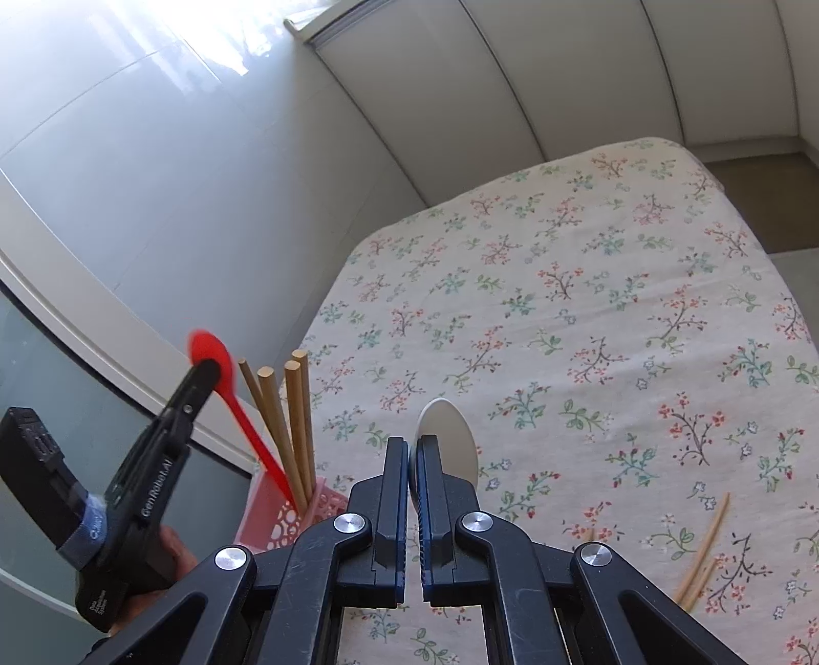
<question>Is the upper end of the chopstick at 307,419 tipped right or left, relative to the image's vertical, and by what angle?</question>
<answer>left by 4 deg</answer>
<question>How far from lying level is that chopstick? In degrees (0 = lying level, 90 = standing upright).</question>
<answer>49 deg</answer>
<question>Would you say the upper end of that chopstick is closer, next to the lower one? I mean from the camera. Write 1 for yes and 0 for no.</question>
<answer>1</answer>
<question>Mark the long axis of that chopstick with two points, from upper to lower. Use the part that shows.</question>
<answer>303,349 and 314,490</answer>
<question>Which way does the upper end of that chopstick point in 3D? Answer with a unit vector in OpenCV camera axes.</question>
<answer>x=0.12, y=-0.86, z=-0.50</answer>
